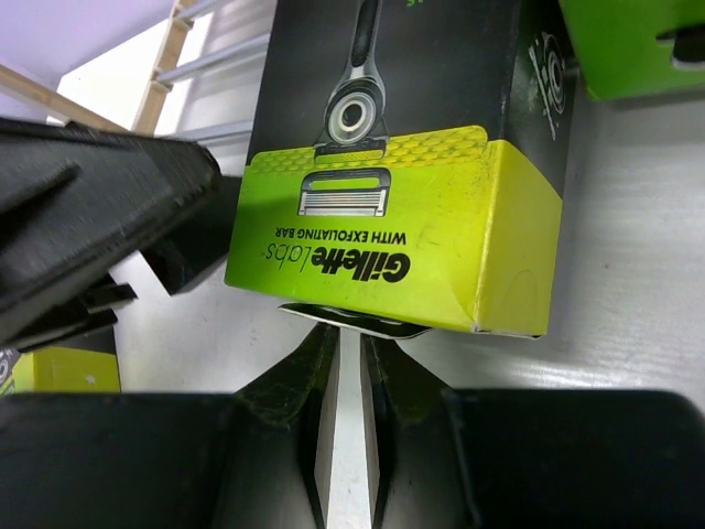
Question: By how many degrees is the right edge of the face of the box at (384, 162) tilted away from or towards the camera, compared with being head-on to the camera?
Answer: Towards by 37°.

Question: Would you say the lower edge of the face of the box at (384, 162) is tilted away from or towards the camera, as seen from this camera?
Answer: Towards.

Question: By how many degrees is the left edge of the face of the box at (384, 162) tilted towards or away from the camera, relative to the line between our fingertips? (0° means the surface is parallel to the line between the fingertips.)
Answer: Away by 39°.

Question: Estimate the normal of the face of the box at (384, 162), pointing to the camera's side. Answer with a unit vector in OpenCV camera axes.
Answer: (-0.62, -0.17, -0.76)

